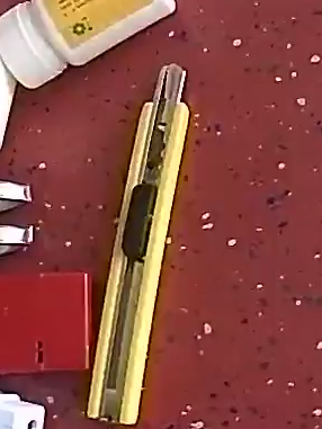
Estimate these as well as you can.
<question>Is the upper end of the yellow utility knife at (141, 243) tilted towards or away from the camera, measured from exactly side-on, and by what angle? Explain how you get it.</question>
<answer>Ends: upper (179, 66); lower (110, 422)
Axis, lower to upper (right, down, forward): x=0.18, y=-0.96, z=0.22
Result: Away from the camera by 11°</answer>
